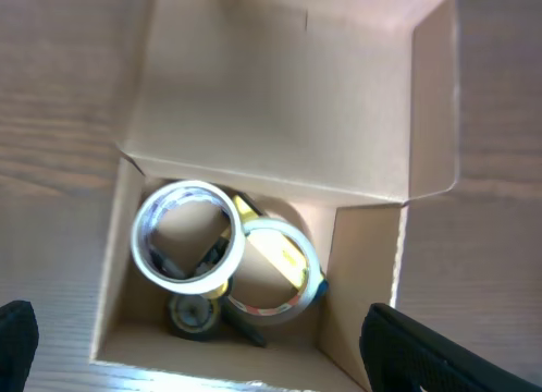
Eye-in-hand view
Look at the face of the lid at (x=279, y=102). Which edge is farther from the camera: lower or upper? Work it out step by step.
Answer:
Normal (right, down, forward): [0.25, -0.13, -0.96]
Result: The upper edge
